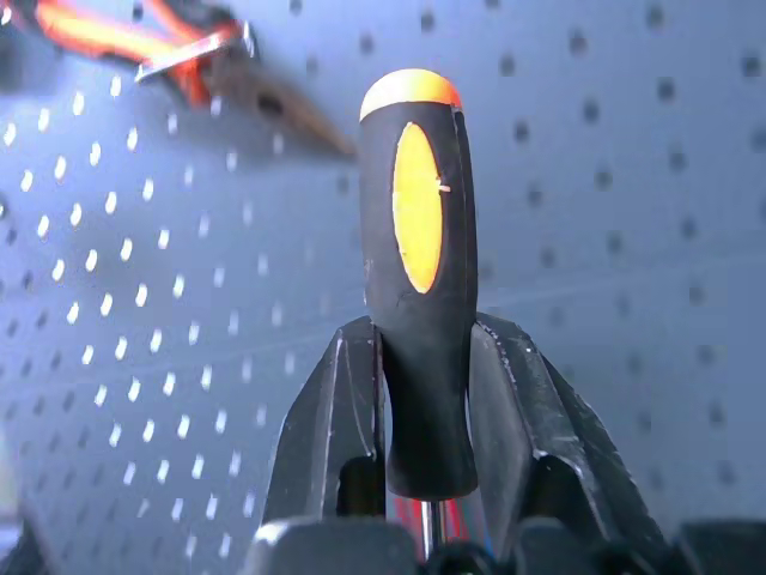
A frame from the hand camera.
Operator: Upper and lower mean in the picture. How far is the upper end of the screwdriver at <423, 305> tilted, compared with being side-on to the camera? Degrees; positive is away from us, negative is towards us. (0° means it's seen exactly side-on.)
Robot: -7
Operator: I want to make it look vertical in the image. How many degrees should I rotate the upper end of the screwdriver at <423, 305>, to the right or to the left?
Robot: turn it to the right by 3°
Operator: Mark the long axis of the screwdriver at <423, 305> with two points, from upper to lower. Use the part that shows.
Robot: <412, 69> and <433, 550>
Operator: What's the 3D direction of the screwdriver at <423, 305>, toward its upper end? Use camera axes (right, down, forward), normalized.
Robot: (-0.05, -1.00, -0.05)
